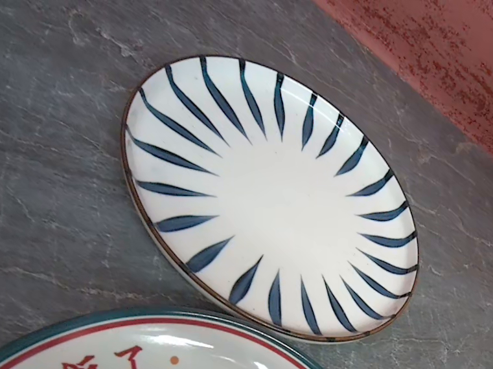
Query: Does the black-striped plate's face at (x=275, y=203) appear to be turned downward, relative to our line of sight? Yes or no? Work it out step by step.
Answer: Normal (right, down, forward): x=0.33, y=-0.64, z=-0.69
Result: No.
